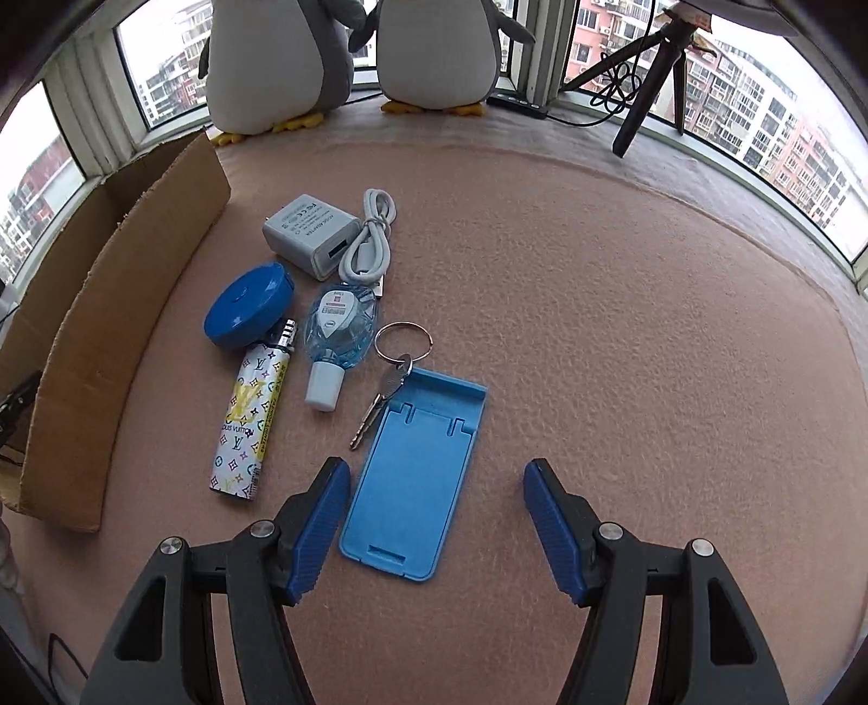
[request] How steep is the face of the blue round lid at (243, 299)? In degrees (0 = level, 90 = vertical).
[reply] 14°.
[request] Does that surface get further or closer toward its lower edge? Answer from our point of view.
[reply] Closer.
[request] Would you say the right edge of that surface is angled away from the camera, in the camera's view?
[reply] No.
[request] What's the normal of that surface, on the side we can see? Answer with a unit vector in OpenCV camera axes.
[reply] x=-0.21, y=-0.58, z=-0.79
